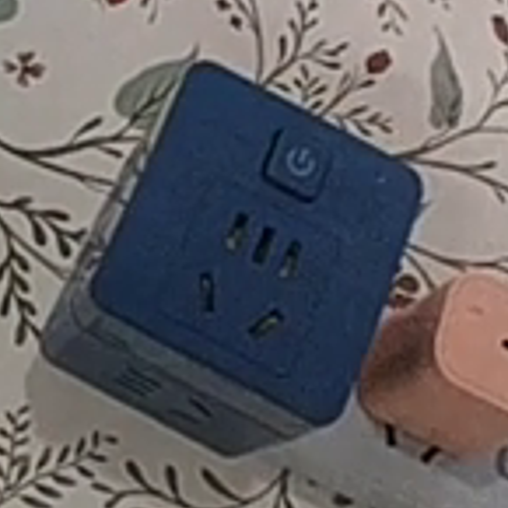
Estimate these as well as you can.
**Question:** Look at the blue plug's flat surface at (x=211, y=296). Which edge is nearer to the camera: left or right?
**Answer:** The left edge

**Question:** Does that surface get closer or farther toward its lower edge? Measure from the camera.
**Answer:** Closer

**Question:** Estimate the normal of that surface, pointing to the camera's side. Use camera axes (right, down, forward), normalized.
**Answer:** (0.31, -0.25, -0.92)

